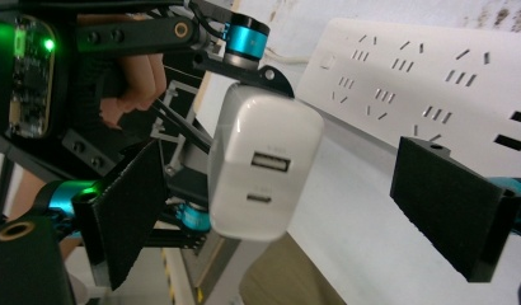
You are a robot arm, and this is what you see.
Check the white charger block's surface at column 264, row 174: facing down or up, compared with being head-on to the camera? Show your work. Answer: Normal (right, down, forward): [0.12, 0.37, -0.92]
Result: Down.
